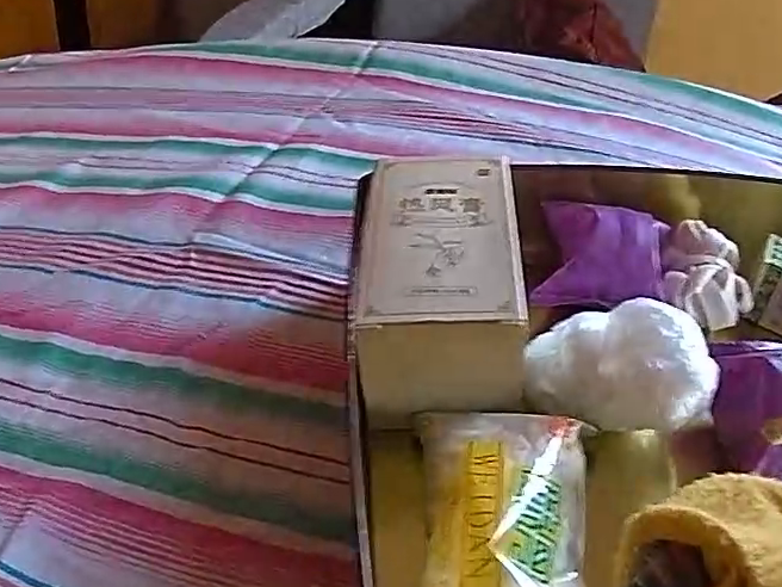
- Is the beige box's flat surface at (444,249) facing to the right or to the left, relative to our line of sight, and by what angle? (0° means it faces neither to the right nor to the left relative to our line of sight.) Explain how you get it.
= Normal (right, down, forward): [-0.08, -0.75, -0.66]
Result: 2 degrees left
